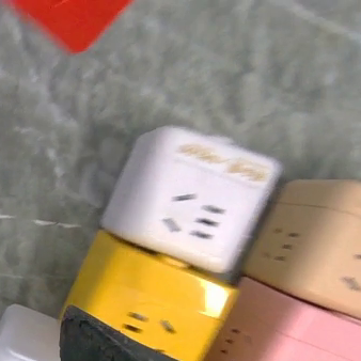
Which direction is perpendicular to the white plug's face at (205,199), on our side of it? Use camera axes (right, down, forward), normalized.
(0.30, -0.02, -0.95)

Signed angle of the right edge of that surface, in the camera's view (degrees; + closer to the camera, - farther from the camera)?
-20

